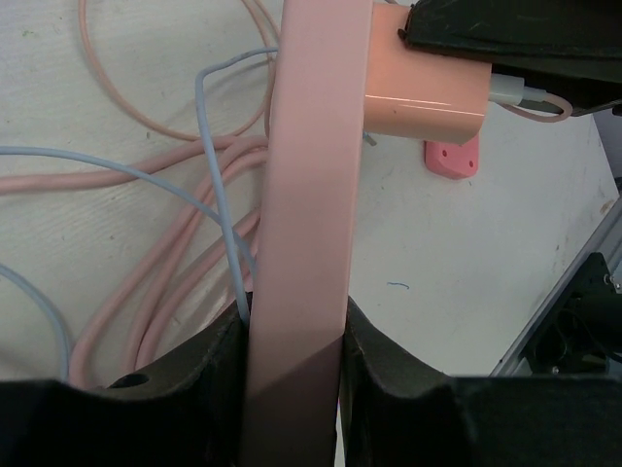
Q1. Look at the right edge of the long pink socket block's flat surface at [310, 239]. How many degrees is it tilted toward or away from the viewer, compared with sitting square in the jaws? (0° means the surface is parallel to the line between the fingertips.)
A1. away by 1 degree

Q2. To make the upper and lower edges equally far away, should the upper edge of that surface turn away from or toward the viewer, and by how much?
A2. turn it toward the viewer by 3 degrees

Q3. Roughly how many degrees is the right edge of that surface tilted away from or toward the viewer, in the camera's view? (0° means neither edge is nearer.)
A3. away by 1 degree

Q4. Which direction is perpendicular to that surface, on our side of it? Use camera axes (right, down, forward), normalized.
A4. (0.02, -0.07, -1.00)

